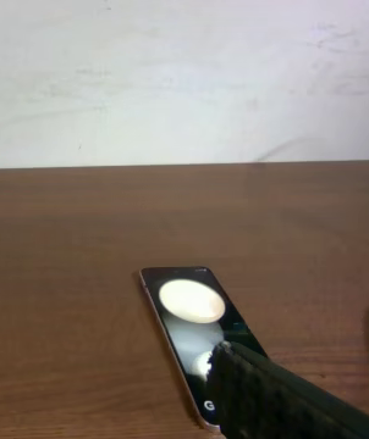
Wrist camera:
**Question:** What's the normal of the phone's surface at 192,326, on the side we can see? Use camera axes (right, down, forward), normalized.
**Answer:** [0.19, -0.85, -0.50]

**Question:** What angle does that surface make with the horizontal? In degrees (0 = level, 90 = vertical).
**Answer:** 2 deg

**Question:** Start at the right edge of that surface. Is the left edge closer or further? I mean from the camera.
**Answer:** closer

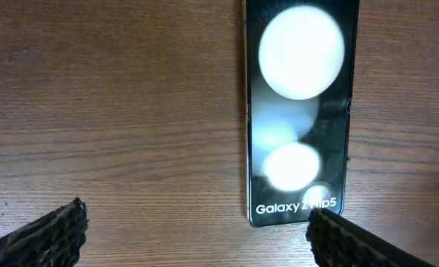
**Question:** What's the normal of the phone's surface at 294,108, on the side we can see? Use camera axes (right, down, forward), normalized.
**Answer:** [0.17, 0.19, -0.97]

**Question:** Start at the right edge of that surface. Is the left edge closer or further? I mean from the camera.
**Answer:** closer

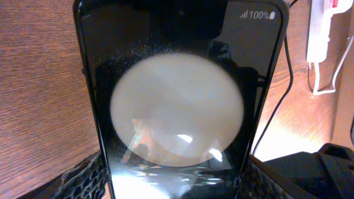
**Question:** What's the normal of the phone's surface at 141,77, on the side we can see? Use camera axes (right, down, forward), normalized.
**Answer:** [-0.01, 0.39, -0.92]

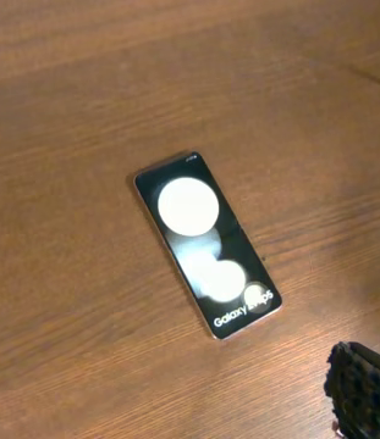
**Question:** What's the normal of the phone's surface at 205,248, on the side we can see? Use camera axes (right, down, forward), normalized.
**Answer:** [0.20, -0.29, -0.94]

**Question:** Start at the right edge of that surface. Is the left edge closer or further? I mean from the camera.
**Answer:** closer

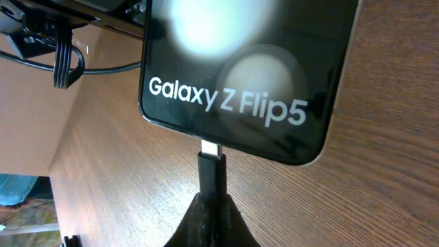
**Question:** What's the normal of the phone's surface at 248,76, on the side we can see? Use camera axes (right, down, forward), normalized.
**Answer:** [-0.45, 0.06, -0.89]

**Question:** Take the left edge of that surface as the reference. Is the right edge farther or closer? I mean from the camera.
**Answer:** closer

